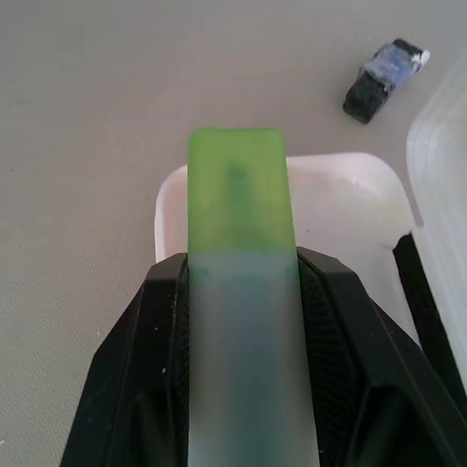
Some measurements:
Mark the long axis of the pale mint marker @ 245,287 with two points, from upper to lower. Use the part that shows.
241,126 and 249,466
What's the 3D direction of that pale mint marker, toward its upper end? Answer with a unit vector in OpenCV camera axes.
x=-0.01, y=-0.93, z=0.37
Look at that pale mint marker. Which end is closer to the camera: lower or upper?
The lower end
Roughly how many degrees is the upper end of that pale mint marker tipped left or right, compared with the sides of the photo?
1° left
